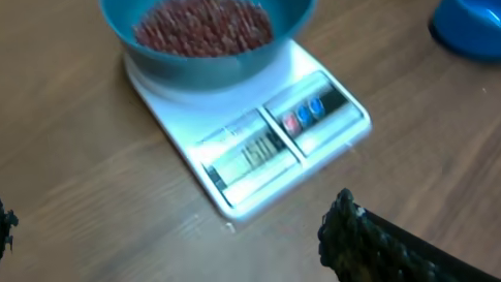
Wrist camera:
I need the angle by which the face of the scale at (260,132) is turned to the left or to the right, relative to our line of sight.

13 deg right

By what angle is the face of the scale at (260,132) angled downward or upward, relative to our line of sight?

23 deg up

